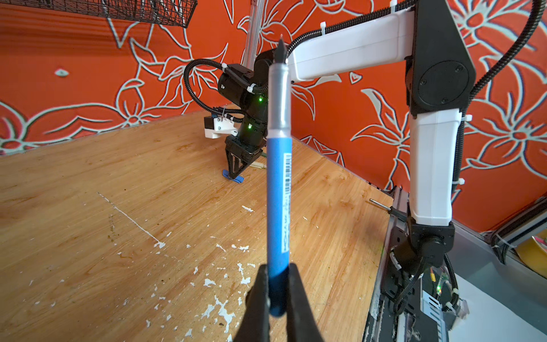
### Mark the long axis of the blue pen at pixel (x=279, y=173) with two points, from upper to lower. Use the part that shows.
(x=280, y=38) and (x=277, y=316)

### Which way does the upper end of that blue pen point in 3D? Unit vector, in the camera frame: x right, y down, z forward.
[0.01, -0.99, -0.11]

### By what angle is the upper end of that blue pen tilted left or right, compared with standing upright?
21 degrees left

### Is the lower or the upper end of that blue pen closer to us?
upper

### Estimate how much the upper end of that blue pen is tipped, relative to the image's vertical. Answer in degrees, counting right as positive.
1

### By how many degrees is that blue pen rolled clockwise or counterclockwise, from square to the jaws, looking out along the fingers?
1 degree clockwise

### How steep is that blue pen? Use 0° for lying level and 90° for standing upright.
55 degrees

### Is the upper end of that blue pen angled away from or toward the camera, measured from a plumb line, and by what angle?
30 degrees away

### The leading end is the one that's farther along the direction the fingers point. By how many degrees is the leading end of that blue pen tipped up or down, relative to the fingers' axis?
68 degrees up

